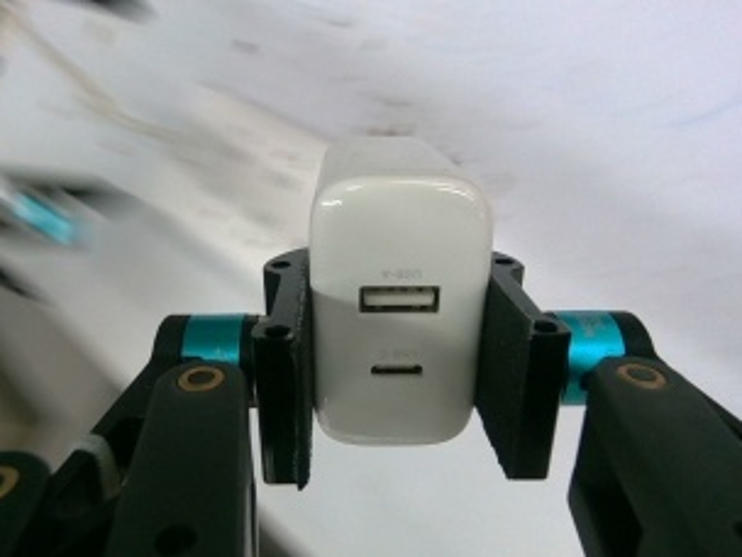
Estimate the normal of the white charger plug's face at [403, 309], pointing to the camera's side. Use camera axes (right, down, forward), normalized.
(0.05, 0.29, -0.96)
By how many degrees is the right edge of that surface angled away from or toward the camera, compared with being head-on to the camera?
6° away
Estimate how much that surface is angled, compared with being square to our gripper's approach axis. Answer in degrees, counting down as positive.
1
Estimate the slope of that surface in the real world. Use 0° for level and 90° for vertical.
36°
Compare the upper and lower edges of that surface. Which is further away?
lower
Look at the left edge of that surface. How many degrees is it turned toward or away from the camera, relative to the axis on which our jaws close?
1° away
